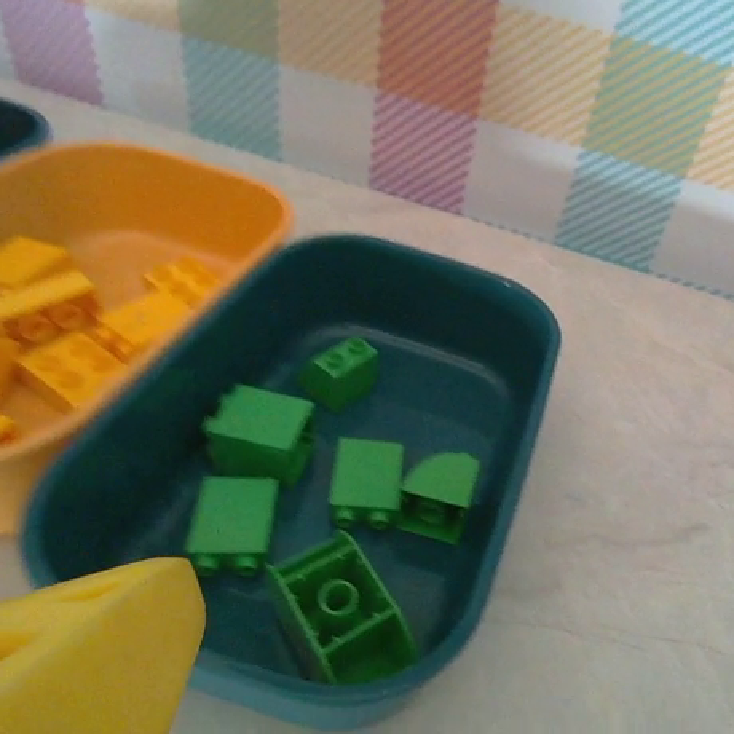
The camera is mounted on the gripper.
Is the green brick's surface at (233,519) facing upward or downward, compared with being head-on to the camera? up
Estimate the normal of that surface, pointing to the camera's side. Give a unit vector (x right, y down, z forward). [0.06, -0.71, -0.70]
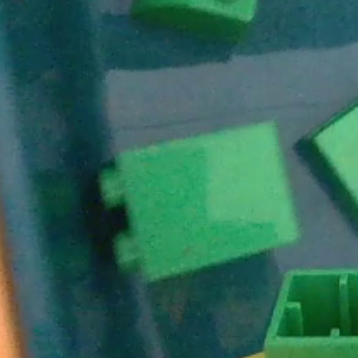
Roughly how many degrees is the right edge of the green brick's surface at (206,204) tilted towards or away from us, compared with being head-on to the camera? away by 5°
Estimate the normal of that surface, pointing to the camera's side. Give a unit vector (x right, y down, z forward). [0.04, -0.02, -1.00]
